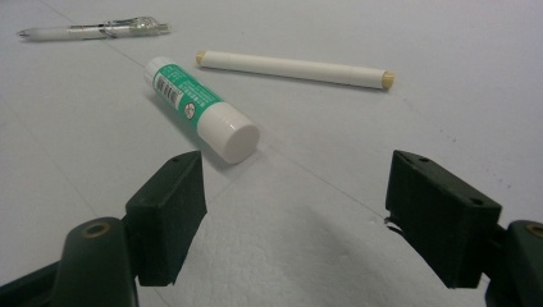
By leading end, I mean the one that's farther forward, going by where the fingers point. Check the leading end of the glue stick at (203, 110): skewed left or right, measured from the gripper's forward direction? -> Left
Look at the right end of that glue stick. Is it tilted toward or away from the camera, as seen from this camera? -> Toward the camera
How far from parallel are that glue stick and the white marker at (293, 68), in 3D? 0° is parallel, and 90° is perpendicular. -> 32 degrees
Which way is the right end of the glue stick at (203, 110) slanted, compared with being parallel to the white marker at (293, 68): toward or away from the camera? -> Toward the camera
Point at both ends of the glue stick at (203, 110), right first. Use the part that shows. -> (251, 153) and (150, 62)
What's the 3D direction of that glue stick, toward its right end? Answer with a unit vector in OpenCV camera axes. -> (0.68, 0.57, -0.46)
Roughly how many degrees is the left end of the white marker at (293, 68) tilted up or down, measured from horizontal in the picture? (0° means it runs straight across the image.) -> Up by 7 degrees
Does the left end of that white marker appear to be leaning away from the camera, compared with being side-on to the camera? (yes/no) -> Yes
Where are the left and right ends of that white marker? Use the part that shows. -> (196, 57) and (393, 80)
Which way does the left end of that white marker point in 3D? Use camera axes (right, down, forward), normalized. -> (-0.96, -0.18, 0.21)
